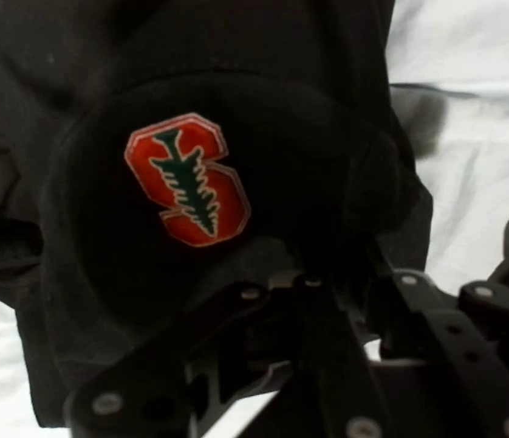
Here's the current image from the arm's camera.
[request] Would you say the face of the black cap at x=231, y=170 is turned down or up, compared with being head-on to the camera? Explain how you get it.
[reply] Normal (right, down, forward): [0.05, 0.37, -0.93]
Result: down
